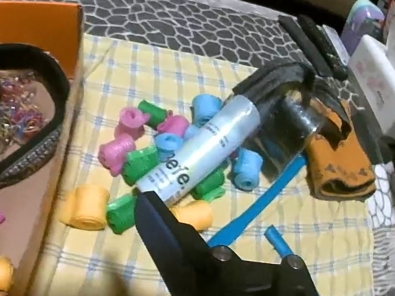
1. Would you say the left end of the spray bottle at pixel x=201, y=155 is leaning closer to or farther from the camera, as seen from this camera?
Closer.
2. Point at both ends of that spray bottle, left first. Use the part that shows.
x=144, y=203 and x=252, y=102
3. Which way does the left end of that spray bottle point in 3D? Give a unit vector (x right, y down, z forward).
(-0.73, 0.63, -0.28)
